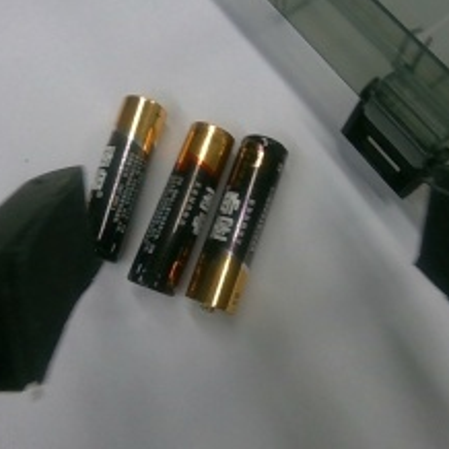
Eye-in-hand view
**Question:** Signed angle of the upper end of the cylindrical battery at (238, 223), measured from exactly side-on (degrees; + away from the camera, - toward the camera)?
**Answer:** 7

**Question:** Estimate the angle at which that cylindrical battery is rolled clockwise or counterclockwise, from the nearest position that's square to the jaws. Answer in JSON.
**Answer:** {"direction": "clockwise", "degrees": 21}

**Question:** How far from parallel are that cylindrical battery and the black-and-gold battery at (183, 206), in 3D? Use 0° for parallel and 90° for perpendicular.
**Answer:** 2°

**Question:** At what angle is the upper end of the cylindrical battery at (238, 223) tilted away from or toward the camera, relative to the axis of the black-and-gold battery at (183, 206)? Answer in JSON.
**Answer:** {"direction": "none", "degrees": 0}

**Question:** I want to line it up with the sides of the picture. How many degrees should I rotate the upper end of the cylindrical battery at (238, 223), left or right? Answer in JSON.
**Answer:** {"turn": "left", "degrees": 19}

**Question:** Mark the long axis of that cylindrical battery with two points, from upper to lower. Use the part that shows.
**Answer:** (268, 138) and (209, 309)

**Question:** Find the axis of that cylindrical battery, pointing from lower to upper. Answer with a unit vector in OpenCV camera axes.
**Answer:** [0.33, -0.94, 0.11]

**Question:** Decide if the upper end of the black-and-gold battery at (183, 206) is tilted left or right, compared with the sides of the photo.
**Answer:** right

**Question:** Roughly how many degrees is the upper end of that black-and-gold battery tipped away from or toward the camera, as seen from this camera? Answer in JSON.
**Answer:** {"direction": "away", "degrees": 7}

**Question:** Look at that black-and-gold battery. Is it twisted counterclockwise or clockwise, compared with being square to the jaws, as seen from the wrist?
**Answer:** clockwise

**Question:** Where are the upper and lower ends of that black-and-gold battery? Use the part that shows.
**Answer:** (216, 126) and (151, 288)

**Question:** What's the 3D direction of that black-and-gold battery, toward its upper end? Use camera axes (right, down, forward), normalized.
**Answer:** [0.36, -0.93, 0.11]

